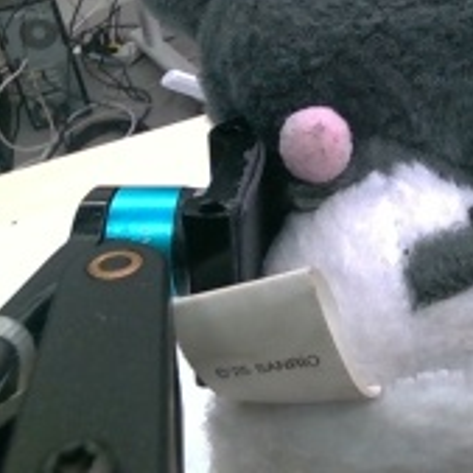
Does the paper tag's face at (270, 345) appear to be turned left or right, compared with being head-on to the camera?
left
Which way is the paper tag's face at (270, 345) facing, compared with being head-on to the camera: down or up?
down
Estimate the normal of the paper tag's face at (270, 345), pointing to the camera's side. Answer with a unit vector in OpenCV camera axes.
(-0.35, 0.50, -0.79)
